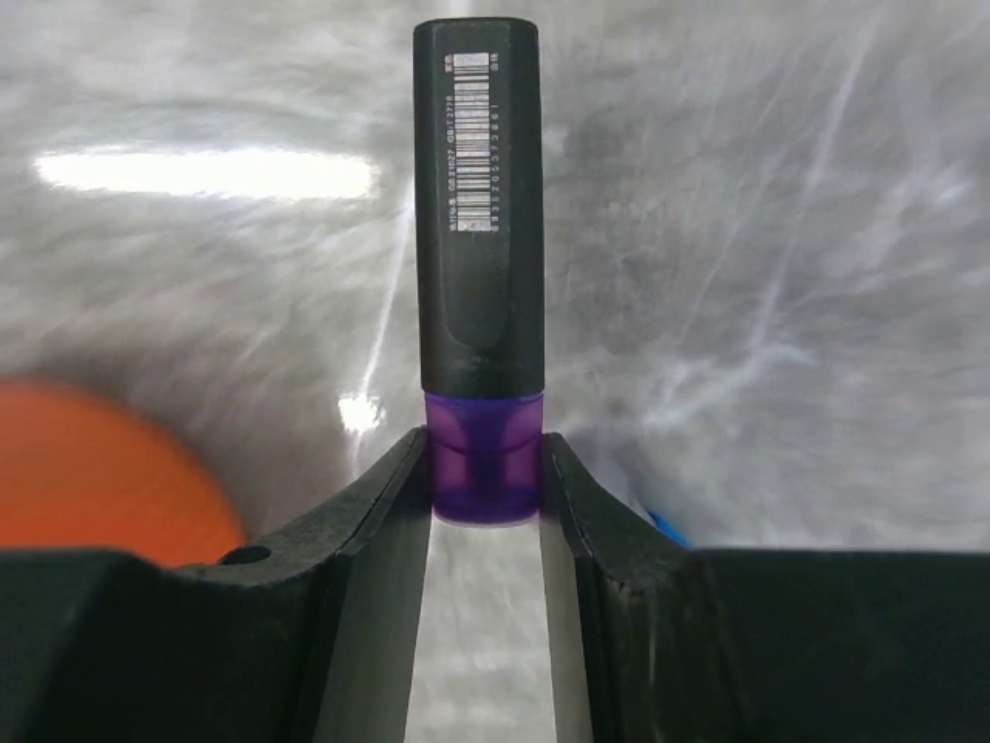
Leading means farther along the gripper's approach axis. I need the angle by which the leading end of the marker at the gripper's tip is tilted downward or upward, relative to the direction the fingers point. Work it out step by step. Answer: Ends: upper 476,19; lower 485,524
Axis, lower to upper (right, down, forward): x=-0.01, y=-0.98, z=-0.21
Fingers: x=0.02, y=-0.77, z=0.64
Result: Up by 52°
